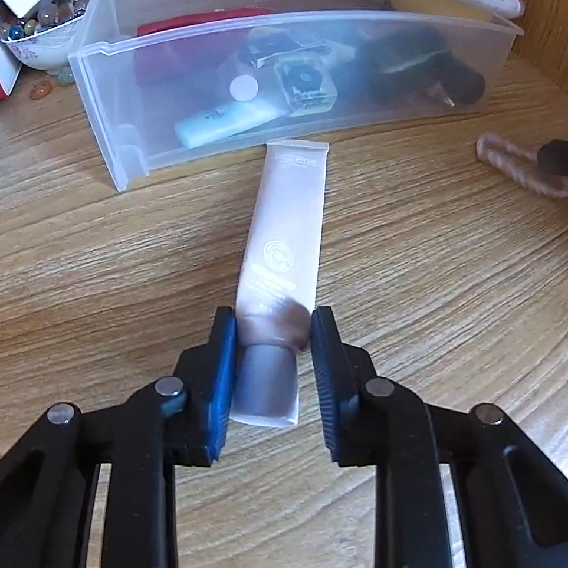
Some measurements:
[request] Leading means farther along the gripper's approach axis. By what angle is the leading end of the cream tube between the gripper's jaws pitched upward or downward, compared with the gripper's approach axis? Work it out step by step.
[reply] Ends: upper [298, 139]; lower [258, 425]
Axis, lower to upper (right, down, forward): [0.11, -0.86, 0.50]
Fingers: [-0.03, -0.41, 0.91]
Result: Up by 36°
